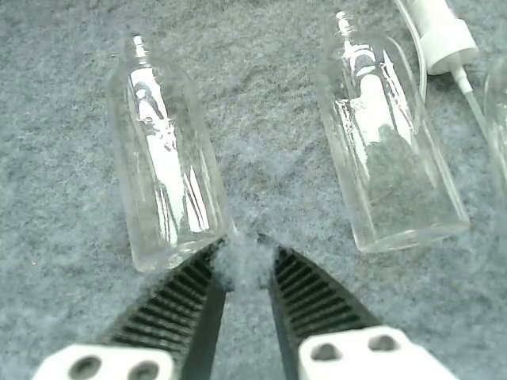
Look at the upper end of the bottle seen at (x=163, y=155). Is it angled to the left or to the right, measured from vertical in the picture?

To the left.

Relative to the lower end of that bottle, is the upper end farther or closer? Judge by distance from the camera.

Farther.

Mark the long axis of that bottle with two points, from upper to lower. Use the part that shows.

(x=144, y=35) and (x=180, y=266)

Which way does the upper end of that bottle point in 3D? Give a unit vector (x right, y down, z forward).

[-0.24, -0.88, 0.42]

